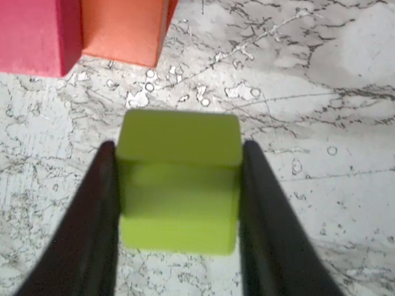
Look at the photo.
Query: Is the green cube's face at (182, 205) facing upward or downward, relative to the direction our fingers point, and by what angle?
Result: 10 deg up
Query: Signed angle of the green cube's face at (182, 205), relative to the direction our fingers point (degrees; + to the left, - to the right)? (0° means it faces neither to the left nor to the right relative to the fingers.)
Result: 5
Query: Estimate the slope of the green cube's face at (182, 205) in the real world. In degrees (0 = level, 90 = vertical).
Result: 4 deg
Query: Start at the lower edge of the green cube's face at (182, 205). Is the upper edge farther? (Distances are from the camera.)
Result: no
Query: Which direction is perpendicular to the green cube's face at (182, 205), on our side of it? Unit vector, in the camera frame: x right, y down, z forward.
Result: [-0.04, 0.68, -0.73]
